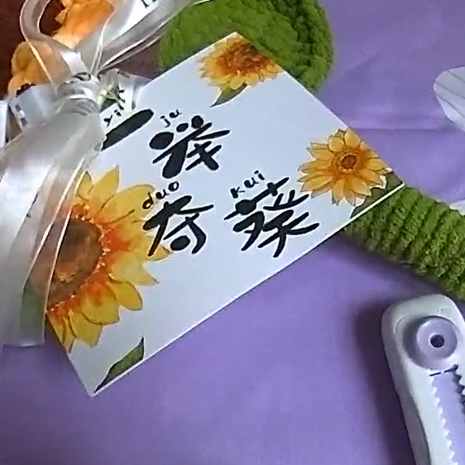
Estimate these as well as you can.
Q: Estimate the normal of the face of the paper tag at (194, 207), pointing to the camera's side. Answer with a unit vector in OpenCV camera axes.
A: x=-0.20, y=-0.44, z=-0.88
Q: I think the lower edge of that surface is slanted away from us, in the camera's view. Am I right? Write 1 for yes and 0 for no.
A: 0
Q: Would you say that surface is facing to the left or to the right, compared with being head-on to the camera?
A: To the left.
